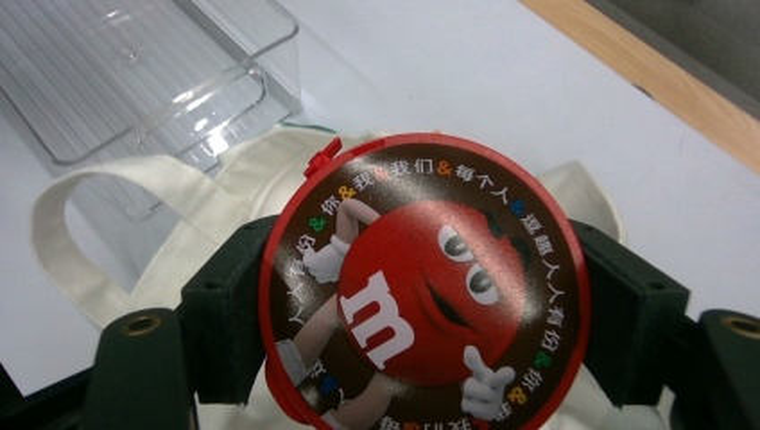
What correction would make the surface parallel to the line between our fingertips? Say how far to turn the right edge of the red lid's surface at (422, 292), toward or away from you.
0°
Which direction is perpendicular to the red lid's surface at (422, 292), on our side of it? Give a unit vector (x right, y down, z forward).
x=0.01, y=-0.02, z=-1.00
